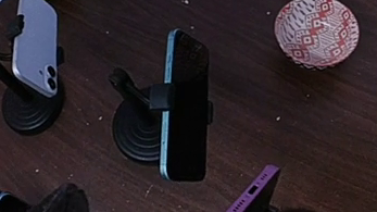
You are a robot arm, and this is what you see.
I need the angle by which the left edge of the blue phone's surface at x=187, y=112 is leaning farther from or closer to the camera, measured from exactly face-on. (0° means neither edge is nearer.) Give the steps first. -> Normal (right, down, forward): x=0.84, y=-0.05, z=-0.54
Result: Closer to the camera by 57°.
